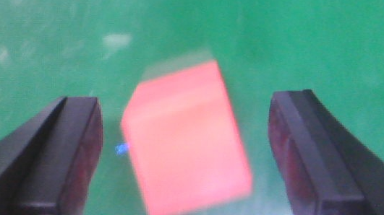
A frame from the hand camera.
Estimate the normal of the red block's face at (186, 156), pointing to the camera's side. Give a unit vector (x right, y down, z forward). [-0.02, 0.26, -0.97]
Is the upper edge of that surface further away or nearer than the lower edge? Nearer.
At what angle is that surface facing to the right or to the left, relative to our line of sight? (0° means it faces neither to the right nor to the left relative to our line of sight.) To the left by 2 degrees.
